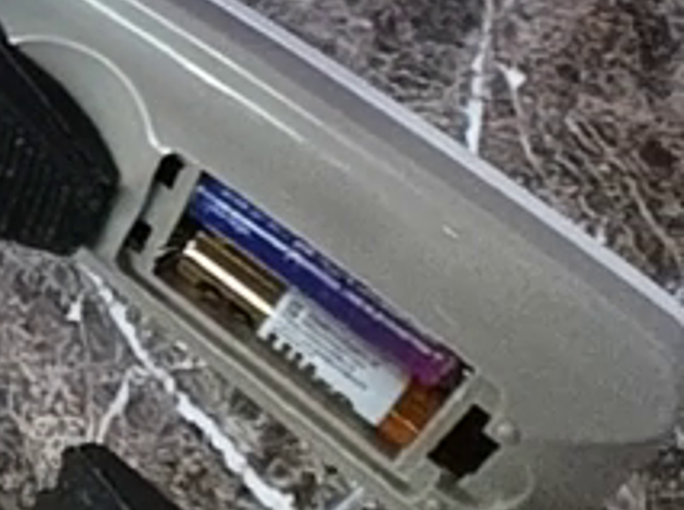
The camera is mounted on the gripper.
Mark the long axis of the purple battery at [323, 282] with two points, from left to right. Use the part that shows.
[194, 187] and [451, 380]
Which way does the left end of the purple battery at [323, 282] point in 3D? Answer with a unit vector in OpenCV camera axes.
[-0.81, -0.58, 0.03]
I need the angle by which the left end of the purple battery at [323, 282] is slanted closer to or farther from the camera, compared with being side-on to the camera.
farther by 2 degrees
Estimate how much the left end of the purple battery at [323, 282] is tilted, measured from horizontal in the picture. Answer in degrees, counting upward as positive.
37
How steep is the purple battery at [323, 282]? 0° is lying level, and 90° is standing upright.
25 degrees
